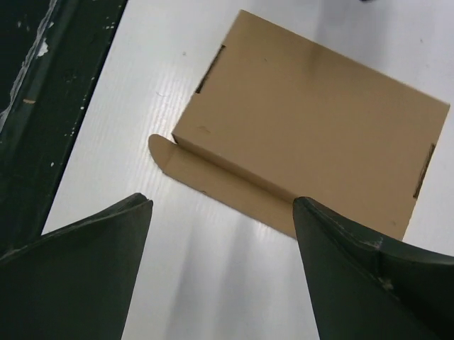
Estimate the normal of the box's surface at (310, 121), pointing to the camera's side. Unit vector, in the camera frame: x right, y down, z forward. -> x=0.04, y=-0.18, z=-0.98
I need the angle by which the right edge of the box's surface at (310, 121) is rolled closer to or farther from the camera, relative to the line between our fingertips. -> 2 deg farther.
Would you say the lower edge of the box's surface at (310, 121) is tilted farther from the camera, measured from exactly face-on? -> No.
